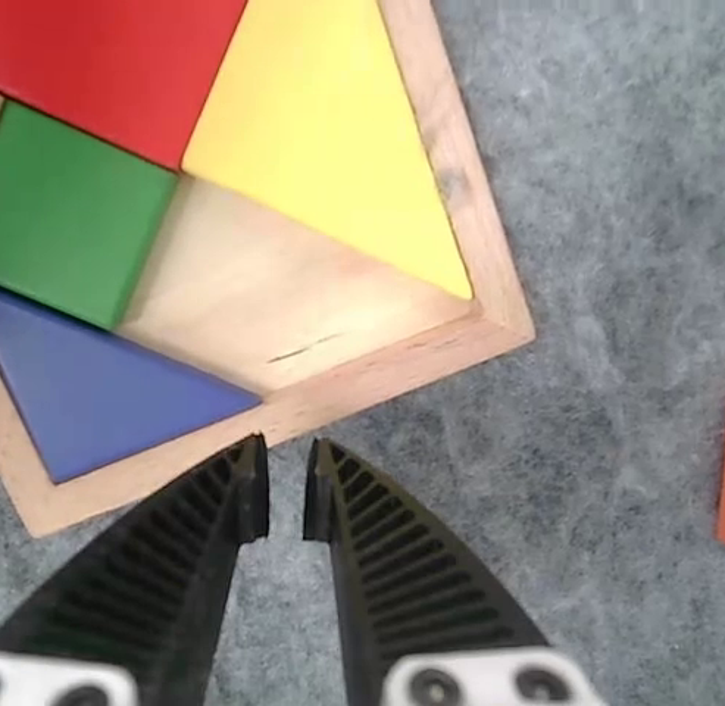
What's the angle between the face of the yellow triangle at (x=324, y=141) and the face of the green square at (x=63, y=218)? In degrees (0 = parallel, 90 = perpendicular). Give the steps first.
Normal (right, down, forward): [0.18, 0.16, -0.97]
Other normal: [0.14, 0.15, -0.98]
Result: 3 degrees
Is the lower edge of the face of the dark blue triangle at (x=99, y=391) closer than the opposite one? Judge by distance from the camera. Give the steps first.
Normal (right, down, forward): [0.18, 0.15, -0.97]
Result: no
